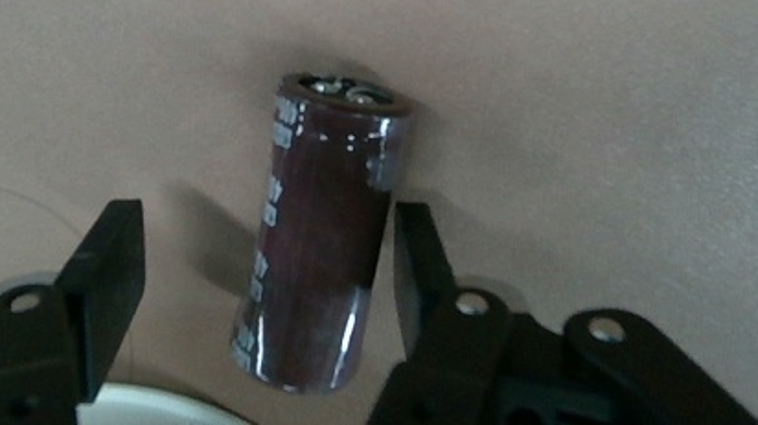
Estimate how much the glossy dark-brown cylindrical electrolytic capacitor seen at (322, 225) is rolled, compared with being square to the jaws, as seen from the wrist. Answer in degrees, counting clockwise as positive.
11

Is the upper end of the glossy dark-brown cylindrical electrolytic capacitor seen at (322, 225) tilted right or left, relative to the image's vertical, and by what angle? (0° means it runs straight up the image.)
10° right

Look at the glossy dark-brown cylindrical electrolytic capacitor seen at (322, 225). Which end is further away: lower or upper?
Lower

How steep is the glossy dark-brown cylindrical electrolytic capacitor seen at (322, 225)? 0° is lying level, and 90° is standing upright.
2°

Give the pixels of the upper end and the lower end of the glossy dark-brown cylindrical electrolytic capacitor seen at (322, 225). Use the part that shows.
(349, 78) and (292, 391)

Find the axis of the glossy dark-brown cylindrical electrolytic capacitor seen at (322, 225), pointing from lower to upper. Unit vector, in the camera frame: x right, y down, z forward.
[0.19, -0.90, -0.39]

